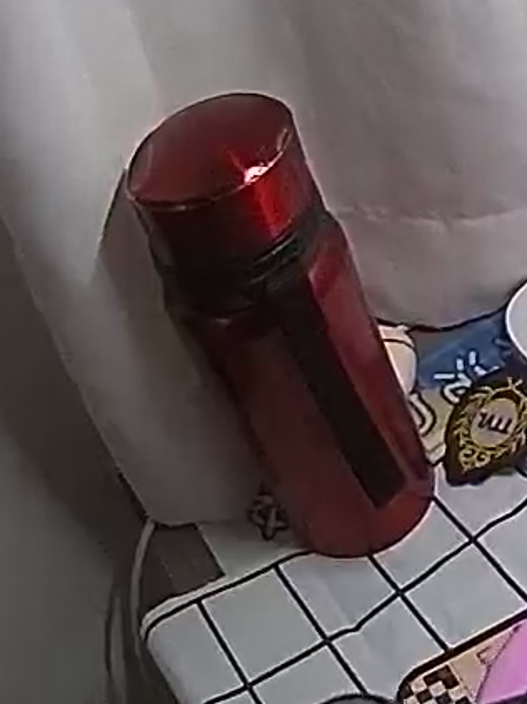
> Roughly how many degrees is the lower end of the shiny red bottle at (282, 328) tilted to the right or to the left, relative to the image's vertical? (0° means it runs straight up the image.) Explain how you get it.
Ends: lower (386, 546); upper (198, 101)
Result: to the right by 23 deg
